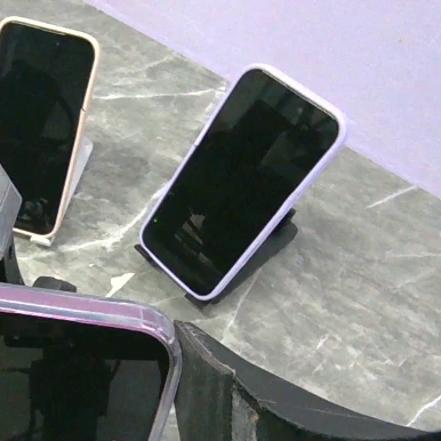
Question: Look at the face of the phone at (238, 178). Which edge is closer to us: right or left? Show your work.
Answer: Normal (right, down, forward): [-0.43, 0.14, -0.89]
Result: right

